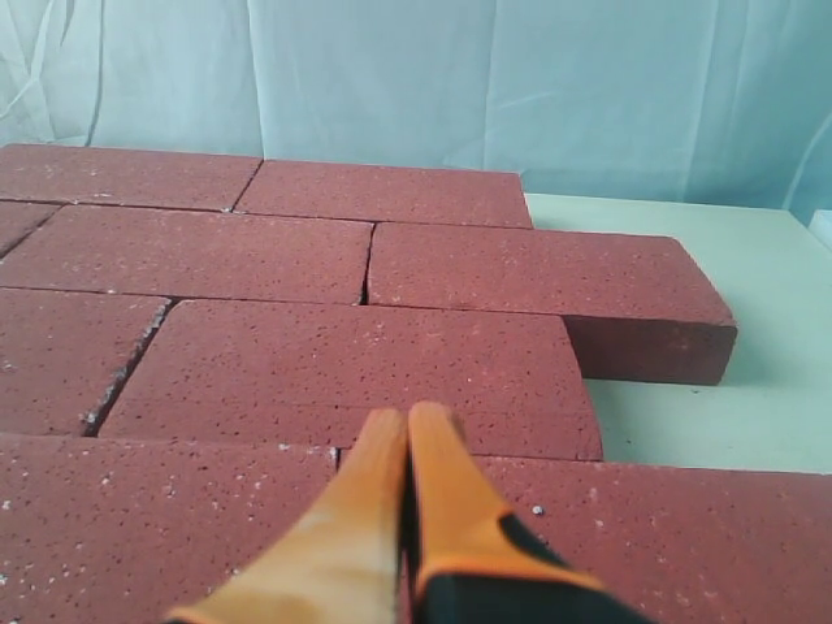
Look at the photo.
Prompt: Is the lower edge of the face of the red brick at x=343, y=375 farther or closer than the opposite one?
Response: Closer

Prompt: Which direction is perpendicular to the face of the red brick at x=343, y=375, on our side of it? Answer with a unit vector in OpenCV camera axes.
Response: (0.06, -0.82, -0.57)

